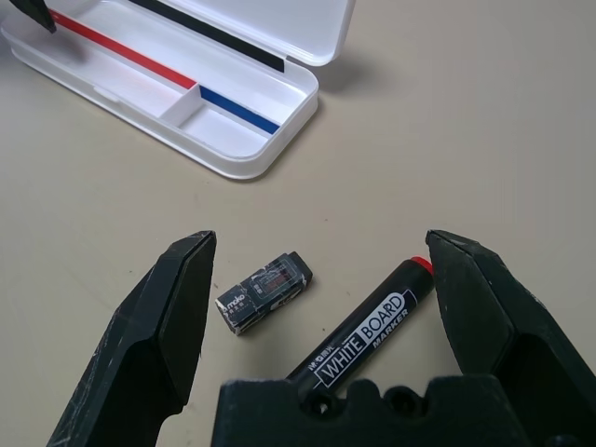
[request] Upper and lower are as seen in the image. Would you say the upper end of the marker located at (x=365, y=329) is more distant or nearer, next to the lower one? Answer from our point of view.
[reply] more distant
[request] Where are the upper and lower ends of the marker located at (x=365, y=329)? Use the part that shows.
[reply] (x=429, y=263) and (x=298, y=396)
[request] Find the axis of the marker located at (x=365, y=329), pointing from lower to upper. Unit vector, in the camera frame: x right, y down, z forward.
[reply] [0.73, -0.56, 0.40]
